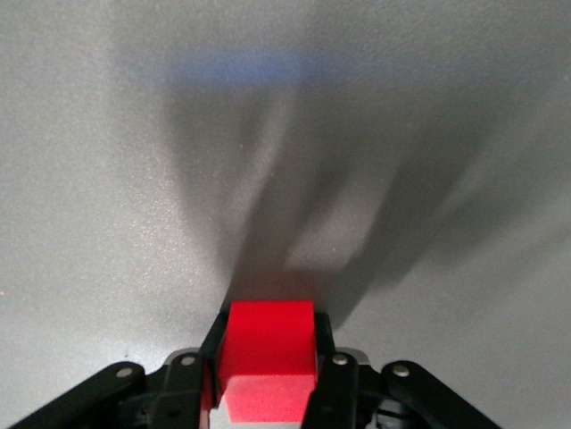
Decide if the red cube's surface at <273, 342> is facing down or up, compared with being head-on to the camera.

up

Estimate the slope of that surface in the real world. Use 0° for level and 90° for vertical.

87°

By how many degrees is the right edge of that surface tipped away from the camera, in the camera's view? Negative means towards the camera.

-3

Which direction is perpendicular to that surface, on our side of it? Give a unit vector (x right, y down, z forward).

[-0.02, -0.81, -0.59]

